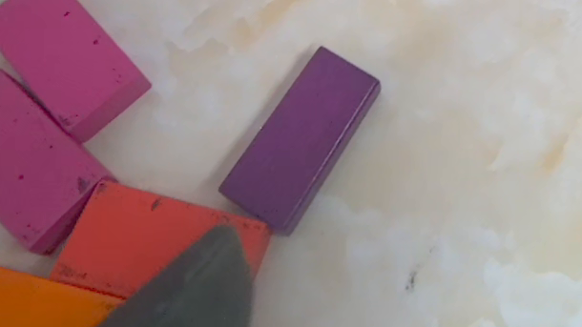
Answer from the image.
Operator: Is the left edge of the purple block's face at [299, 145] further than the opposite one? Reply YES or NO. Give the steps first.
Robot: Normal (right, down, forward): (-0.17, -0.22, -0.96)
Result: YES
